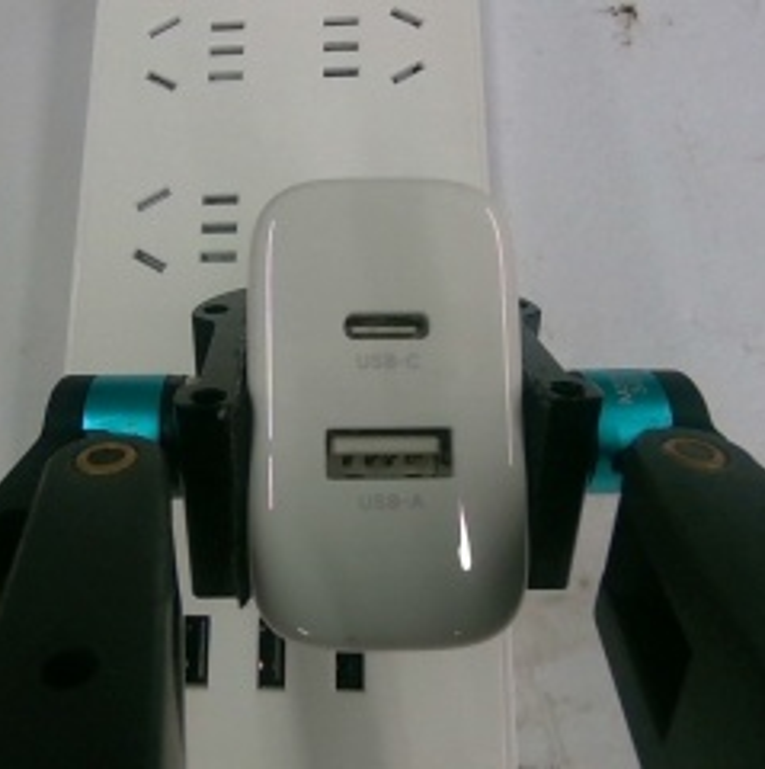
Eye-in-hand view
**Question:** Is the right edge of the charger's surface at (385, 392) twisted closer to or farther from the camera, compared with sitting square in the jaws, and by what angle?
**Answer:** 4° closer to the camera

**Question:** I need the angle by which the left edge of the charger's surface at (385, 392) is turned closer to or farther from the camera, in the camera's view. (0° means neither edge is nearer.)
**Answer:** 3° closer to the camera

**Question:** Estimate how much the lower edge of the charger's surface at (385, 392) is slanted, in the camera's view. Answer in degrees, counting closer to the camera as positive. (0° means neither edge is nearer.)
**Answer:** 12

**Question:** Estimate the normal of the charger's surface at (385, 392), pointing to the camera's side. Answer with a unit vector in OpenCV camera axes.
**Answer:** [0.05, -0.21, -0.98]

